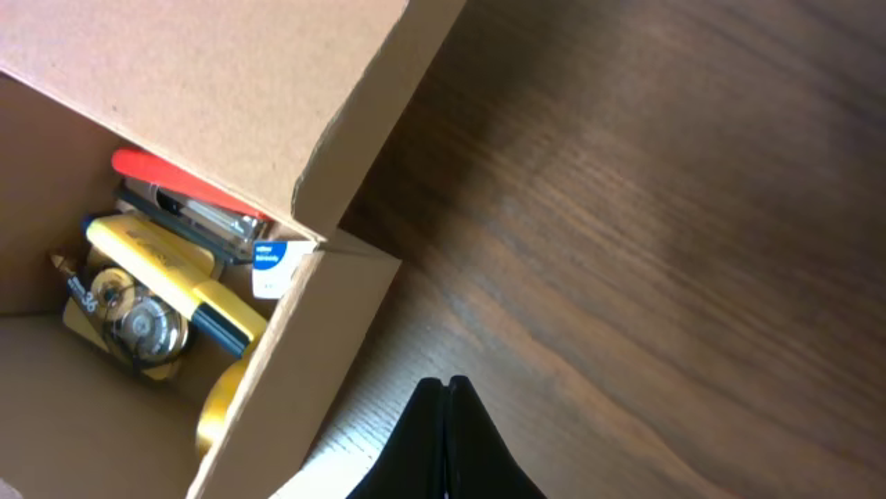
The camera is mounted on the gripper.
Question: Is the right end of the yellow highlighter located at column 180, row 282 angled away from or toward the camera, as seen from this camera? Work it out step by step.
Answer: Ends: right column 256, row 342; left column 94, row 212
Axis, left to right (right, down, forward): (0.82, 0.56, -0.15)
Result: Toward the camera.

